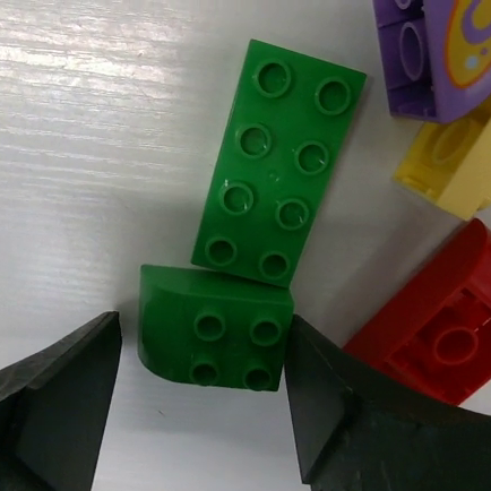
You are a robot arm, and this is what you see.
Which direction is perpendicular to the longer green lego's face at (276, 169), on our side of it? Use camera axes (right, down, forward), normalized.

x=0.05, y=0.32, z=-0.95

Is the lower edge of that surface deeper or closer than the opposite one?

Deeper

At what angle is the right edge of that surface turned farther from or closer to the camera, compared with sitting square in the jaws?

0°

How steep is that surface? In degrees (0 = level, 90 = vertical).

1°

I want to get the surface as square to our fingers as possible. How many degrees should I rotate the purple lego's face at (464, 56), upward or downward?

Turn it 27° down

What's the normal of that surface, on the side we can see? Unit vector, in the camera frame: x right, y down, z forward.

x=0.06, y=0.34, z=-0.94

